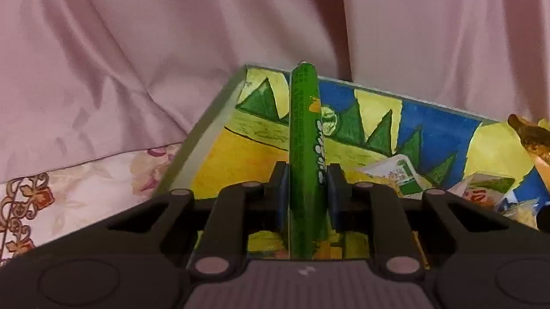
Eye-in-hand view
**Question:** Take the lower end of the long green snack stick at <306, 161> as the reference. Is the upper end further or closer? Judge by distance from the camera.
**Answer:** further

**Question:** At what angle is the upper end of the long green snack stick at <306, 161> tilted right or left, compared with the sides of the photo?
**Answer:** left by 1°

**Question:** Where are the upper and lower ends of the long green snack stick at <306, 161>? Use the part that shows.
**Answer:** <304, 62> and <308, 259>

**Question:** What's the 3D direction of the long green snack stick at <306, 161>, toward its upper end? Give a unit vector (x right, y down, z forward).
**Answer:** [0.04, -0.84, 0.55]

